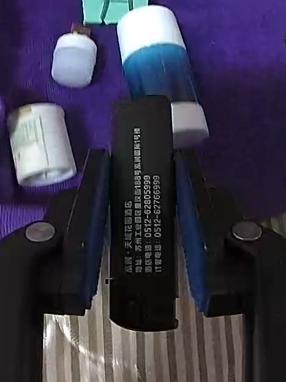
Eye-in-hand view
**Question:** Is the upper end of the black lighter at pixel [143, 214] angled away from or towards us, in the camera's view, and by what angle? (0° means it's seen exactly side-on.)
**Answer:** 7 deg away.

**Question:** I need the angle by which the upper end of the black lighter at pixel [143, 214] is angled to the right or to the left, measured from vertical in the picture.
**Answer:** 0 deg.

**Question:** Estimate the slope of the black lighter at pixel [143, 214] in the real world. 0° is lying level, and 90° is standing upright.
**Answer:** 4 deg.

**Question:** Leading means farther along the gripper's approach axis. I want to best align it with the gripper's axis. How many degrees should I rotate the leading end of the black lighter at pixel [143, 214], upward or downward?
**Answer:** Turn it 45 deg down.

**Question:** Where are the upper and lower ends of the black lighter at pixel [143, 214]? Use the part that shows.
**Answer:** [144, 94] and [142, 332]

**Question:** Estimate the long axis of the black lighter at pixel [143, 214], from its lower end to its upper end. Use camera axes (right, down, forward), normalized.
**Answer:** (0.00, -0.98, 0.17)

